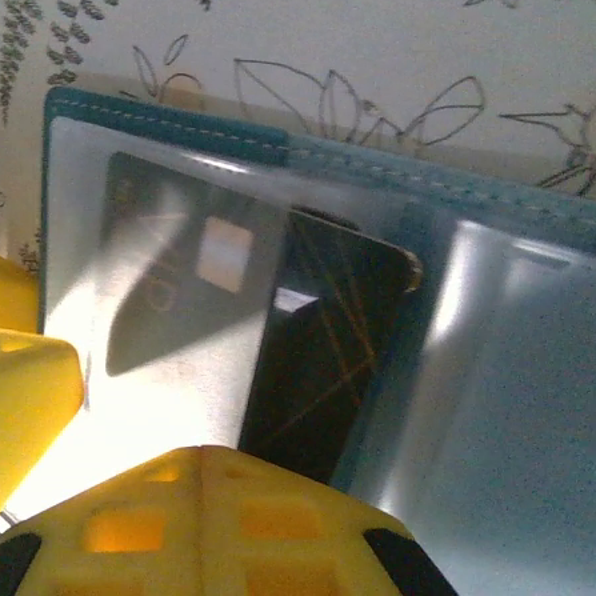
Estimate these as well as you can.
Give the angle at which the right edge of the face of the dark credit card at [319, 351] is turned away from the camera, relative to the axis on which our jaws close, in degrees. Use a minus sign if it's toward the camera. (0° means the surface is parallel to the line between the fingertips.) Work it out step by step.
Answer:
Normal (right, down, forward): x=-0.41, y=0.29, z=-0.86
Line between the fingertips: x=0.98, y=-0.02, z=0.19
Result: -35
